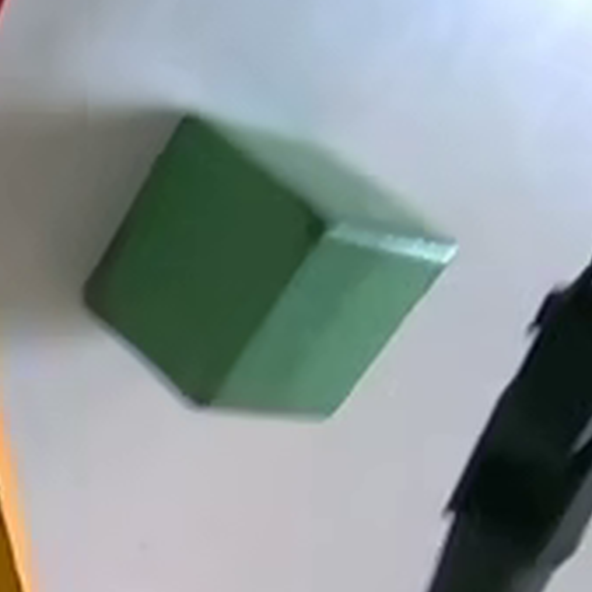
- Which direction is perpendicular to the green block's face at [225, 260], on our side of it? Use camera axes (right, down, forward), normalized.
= (-0.44, -0.14, -0.89)
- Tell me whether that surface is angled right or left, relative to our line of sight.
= left
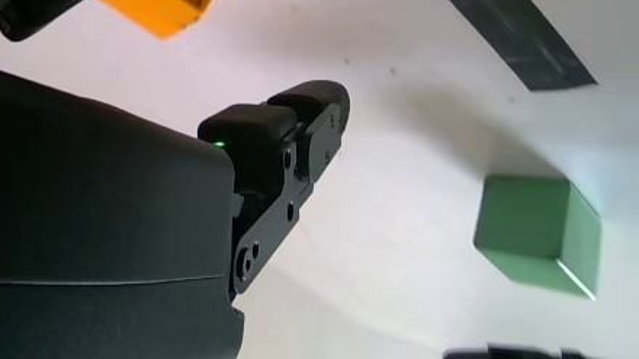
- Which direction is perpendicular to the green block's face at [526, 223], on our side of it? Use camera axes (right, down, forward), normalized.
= (-0.52, -0.36, -0.78)
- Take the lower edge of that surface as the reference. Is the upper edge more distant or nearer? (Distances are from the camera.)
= more distant
